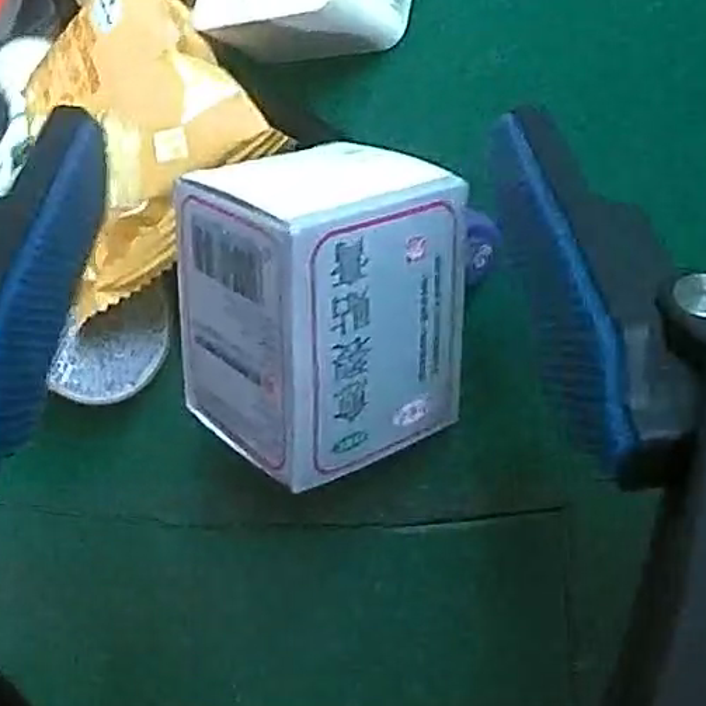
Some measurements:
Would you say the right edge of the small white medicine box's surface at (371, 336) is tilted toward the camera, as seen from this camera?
no
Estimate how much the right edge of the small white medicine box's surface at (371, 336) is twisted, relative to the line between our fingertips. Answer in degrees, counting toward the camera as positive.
-31
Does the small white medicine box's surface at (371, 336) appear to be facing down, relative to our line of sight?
yes
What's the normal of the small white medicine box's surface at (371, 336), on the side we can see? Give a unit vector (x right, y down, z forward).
[0.57, 0.43, -0.71]
